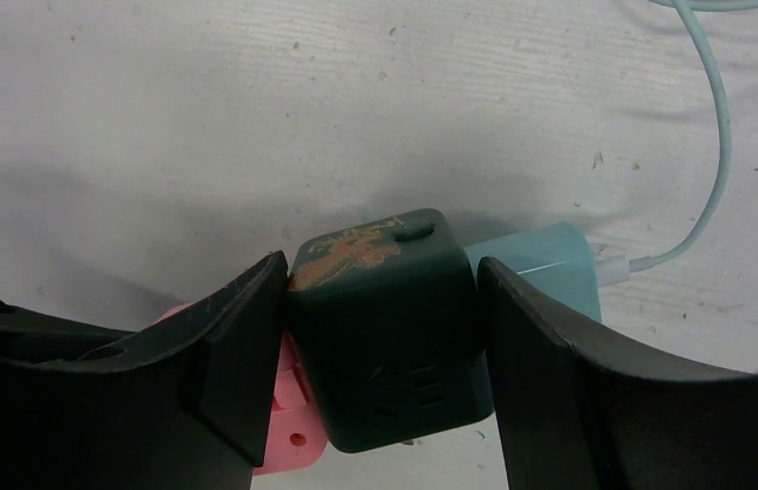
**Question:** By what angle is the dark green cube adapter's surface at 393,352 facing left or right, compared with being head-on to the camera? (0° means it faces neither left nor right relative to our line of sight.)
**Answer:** right by 4°

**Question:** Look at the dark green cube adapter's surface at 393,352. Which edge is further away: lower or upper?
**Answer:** the lower edge

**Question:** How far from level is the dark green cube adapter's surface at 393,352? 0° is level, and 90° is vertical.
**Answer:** 15°

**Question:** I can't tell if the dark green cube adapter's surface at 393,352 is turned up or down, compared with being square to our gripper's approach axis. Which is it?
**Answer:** up

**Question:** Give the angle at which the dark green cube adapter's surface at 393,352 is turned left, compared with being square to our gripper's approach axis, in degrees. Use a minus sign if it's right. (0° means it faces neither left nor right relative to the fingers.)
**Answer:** -3

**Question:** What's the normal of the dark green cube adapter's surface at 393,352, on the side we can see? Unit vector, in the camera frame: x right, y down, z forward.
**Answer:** [0.03, 0.31, -0.95]

